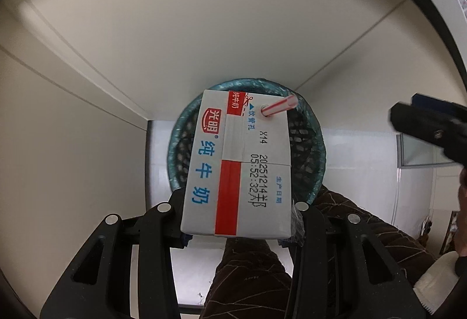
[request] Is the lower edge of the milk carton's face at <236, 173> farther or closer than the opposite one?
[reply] closer
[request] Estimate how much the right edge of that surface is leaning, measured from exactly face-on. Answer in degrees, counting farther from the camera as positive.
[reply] 6
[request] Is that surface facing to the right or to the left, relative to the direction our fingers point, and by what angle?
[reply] right by 4 degrees
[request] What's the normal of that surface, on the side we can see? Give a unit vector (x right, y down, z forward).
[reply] x=0.08, y=-0.27, z=-0.96
